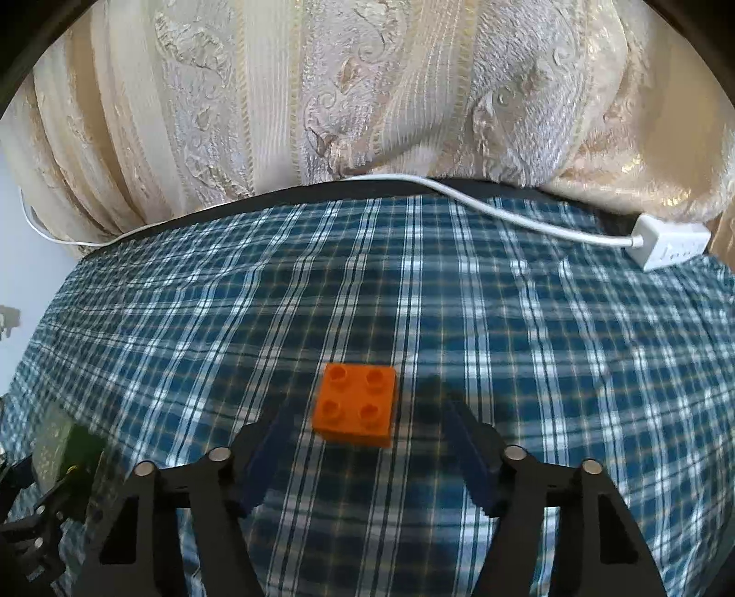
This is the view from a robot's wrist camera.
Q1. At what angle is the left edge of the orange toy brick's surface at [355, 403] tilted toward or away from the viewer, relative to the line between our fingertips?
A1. 8 deg away

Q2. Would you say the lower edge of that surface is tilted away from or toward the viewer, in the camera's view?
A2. Toward

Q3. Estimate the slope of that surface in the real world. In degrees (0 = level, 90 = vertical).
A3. 5 deg

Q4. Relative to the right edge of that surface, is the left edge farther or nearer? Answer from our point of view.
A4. Farther

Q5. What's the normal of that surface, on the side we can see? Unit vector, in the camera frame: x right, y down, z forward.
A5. [-0.13, -0.61, -0.78]

